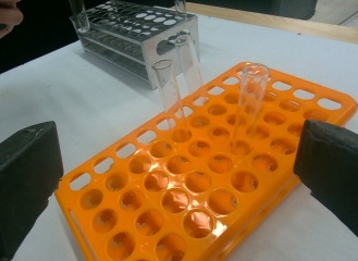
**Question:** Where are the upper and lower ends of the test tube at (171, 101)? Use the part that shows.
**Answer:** (160, 59) and (182, 142)

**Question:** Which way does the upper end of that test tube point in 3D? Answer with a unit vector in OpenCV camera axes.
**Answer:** [-0.18, -0.69, -0.70]

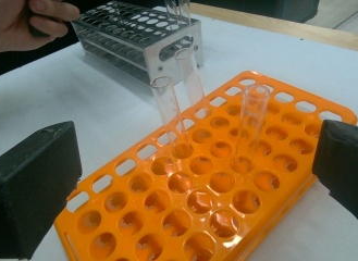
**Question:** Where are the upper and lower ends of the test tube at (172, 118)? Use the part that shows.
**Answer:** (158, 77) and (185, 158)

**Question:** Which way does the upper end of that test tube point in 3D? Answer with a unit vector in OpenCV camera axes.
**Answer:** [-0.20, -0.62, -0.76]

